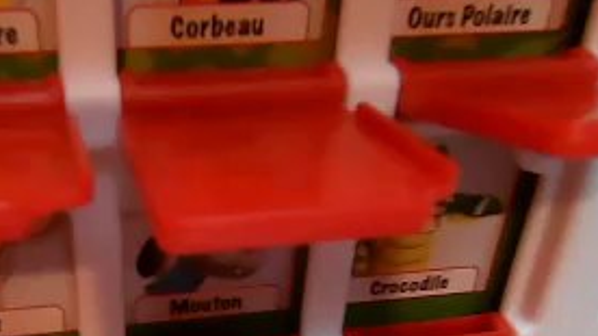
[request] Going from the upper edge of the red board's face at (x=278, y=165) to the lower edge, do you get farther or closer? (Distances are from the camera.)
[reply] Closer
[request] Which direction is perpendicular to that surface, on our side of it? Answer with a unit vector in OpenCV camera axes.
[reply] x=0.05, y=-0.95, z=-0.29
